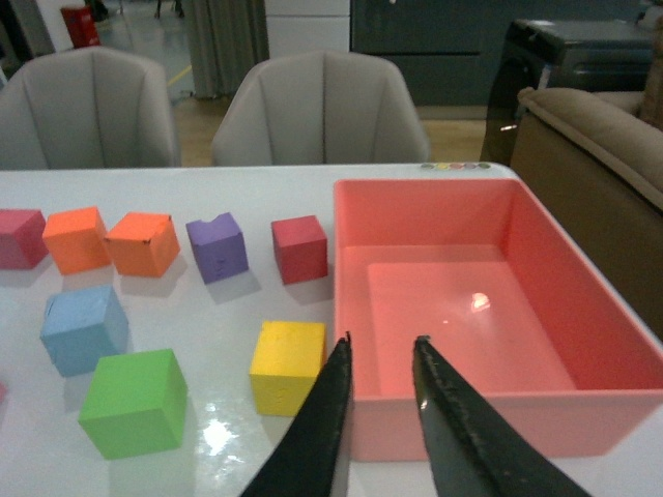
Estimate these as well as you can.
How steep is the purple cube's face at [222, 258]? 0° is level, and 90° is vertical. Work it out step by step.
Normal (right, down, forward): x=0.46, y=0.57, z=-0.68
Up: x=-0.01, y=-0.81, z=-0.59
Result: 86 degrees.
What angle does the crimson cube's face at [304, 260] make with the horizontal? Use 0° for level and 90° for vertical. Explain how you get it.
Normal (right, down, forward): x=0.27, y=0.59, z=-0.76
Up: x=-0.01, y=-0.81, z=-0.59
Result: 88 degrees.
